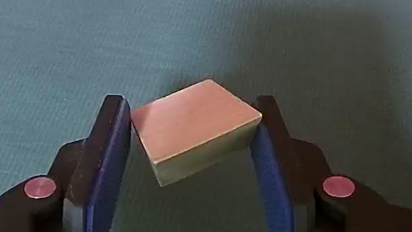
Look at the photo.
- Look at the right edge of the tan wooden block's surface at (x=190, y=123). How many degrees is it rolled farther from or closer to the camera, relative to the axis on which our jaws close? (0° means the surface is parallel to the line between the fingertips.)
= Closer by 10°
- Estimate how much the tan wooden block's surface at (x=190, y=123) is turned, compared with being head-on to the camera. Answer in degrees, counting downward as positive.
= -51
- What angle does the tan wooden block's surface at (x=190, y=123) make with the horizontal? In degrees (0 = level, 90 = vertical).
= 27°
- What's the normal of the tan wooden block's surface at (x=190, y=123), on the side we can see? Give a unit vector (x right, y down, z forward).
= (-0.15, -0.78, -0.61)
